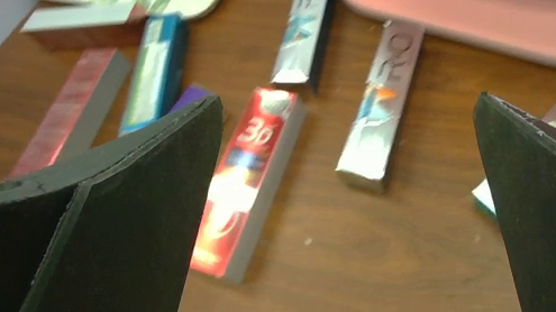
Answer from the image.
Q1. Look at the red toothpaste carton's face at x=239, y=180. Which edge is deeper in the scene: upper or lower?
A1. Upper.

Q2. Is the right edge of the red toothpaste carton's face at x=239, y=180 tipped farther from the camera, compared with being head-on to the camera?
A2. No.

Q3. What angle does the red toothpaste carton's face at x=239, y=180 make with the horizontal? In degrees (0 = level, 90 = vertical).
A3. 1°.

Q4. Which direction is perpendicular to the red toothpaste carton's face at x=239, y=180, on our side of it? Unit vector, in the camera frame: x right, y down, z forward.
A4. x=-0.35, y=-0.39, z=-0.85

